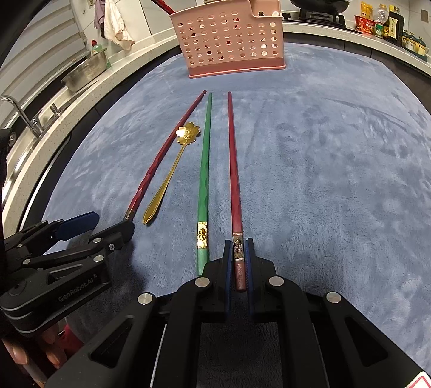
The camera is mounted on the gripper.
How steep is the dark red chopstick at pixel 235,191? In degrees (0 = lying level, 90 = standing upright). 2°
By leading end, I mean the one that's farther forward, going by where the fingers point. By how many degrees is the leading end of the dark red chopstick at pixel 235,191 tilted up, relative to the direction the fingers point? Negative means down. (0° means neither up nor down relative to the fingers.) 44
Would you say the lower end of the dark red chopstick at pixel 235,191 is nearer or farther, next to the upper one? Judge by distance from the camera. nearer
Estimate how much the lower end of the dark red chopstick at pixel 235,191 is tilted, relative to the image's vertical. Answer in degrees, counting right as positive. 3
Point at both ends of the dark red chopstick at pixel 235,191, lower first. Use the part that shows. 241,291 and 229,91
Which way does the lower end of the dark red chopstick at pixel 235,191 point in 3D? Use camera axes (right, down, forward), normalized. (-0.01, 0.83, -0.56)
